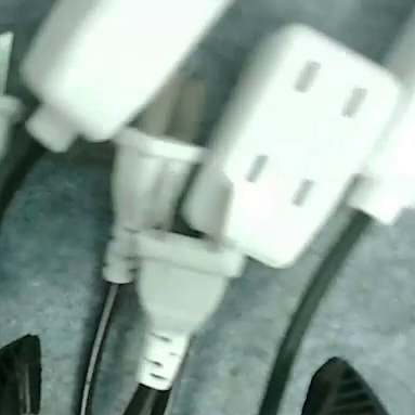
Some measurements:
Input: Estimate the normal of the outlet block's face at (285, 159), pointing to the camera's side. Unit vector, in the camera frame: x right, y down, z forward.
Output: (0.21, 0.15, -0.97)
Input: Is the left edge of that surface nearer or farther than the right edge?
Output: nearer
